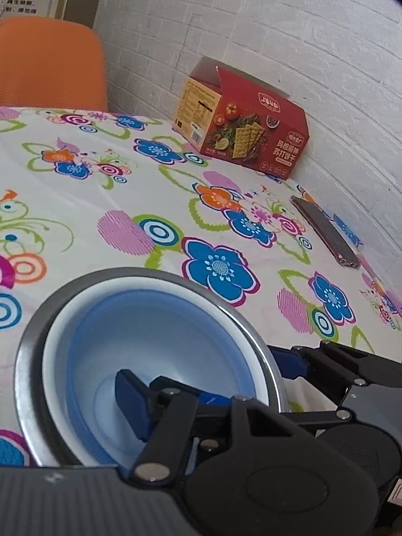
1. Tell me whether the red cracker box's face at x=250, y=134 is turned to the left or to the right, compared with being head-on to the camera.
to the right
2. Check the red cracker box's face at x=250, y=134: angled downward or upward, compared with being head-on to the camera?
downward
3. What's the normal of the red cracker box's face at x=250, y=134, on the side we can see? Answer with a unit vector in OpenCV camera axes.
(0.37, 0.71, -0.60)
